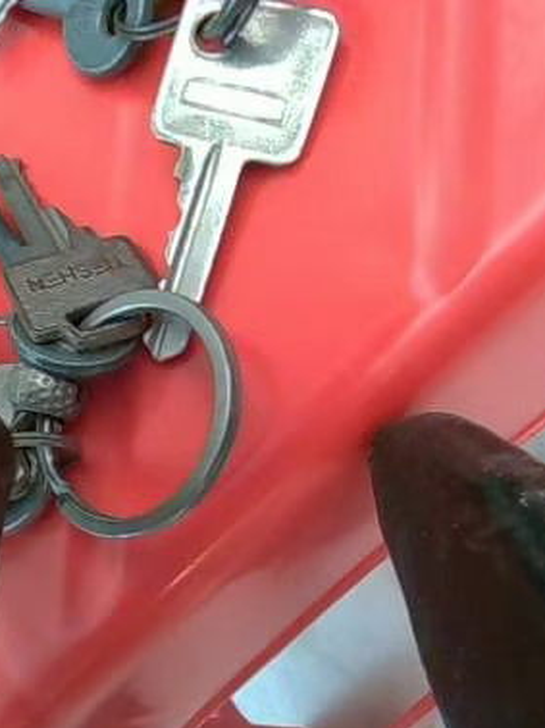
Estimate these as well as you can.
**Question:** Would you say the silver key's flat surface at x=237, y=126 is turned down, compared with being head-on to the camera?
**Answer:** no

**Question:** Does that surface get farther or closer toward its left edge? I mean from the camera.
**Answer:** farther

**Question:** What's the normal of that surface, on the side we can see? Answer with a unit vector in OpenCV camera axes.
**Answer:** x=-0.19, y=-0.14, z=-0.97

